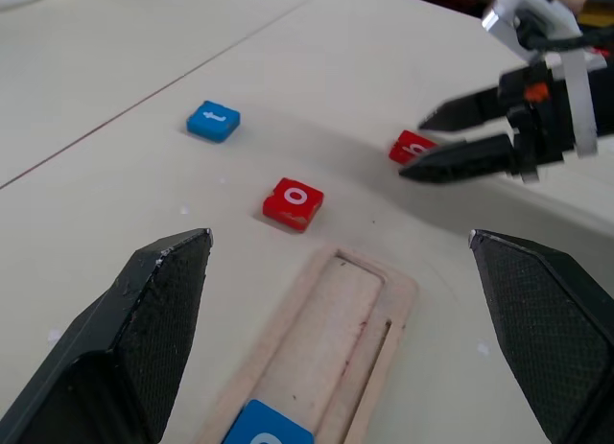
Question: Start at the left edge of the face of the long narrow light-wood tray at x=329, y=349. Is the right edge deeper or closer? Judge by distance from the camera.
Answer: Deeper

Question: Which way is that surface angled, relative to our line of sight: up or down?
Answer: Up

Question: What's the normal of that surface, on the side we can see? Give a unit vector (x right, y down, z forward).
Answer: x=0.13, y=-0.66, z=-0.74

